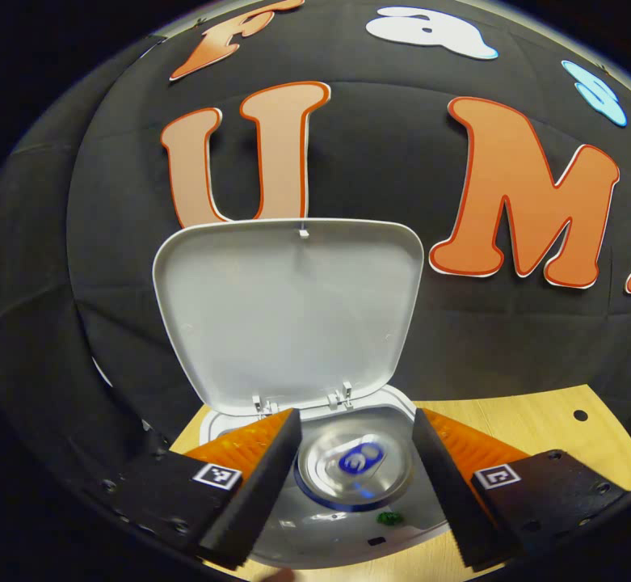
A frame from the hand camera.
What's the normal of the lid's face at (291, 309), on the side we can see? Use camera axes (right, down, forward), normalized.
(0.26, 0.42, -0.87)
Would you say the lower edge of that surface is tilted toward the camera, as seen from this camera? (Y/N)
N
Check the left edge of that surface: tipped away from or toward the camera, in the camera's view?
Toward the camera
